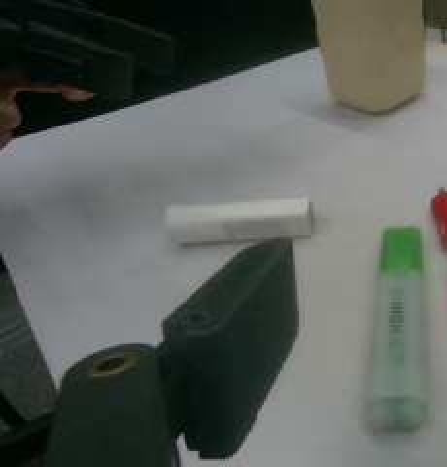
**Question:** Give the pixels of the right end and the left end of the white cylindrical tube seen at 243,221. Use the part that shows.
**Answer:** 312,218 and 166,225

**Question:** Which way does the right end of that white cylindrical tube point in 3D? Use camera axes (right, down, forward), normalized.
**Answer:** (0.93, -0.05, -0.36)

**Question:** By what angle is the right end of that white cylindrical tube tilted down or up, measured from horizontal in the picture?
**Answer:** Up by 3°.

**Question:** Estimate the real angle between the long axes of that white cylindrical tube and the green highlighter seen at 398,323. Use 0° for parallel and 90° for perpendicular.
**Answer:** 86°.

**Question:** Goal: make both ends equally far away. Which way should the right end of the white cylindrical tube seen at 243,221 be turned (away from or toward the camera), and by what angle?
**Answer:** Turn it away from the camera by 19°.

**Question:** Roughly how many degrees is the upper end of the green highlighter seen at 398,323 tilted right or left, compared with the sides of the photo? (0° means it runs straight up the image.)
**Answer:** Right by 2°.

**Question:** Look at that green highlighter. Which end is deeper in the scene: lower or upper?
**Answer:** Upper.

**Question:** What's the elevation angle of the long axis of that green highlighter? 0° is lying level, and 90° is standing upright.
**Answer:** 1°.

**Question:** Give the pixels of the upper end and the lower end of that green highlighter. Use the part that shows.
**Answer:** 402,226 and 395,429

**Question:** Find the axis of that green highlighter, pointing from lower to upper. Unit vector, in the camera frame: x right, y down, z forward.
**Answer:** (0.32, -0.62, 0.72)

